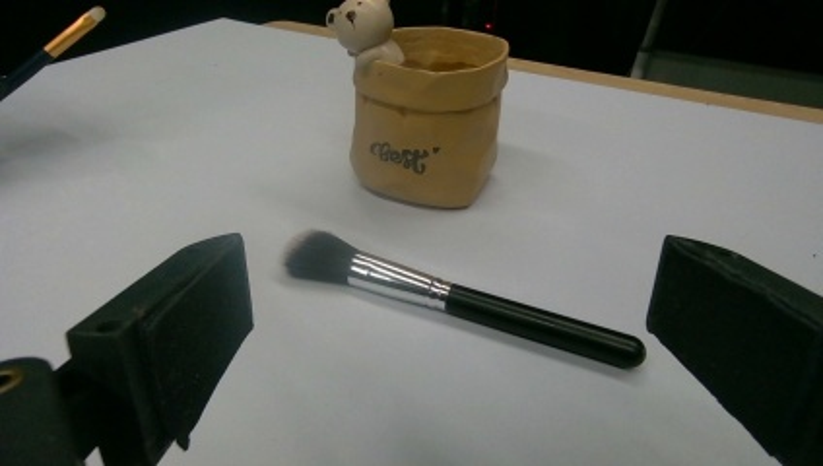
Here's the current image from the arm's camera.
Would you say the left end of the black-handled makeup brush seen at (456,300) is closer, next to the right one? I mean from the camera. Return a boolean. False
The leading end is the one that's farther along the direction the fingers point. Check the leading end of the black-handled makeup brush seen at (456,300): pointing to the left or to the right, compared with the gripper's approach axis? Left.
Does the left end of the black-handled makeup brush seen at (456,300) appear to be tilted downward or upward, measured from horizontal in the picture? Up.
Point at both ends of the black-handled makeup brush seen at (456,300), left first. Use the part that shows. (288,247) and (644,360)
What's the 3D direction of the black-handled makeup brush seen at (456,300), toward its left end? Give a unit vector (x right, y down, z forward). [-0.91, -0.25, 0.32]
